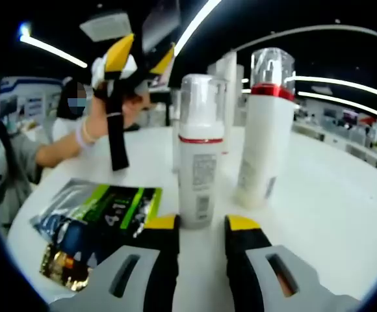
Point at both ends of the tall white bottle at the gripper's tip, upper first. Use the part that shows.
column 205, row 74 and column 197, row 228
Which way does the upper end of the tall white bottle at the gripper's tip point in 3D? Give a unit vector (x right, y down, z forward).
(0.02, -0.95, -0.30)
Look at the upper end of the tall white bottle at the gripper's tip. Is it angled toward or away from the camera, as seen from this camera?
Toward.
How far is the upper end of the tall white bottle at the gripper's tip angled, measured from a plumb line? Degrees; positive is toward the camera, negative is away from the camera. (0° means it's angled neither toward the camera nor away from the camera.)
-4
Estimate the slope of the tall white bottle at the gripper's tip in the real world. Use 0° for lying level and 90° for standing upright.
86 deg.
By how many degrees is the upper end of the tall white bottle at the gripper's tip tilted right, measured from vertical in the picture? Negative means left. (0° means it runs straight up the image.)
3
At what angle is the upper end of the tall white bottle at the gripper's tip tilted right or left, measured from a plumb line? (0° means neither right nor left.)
0 deg.
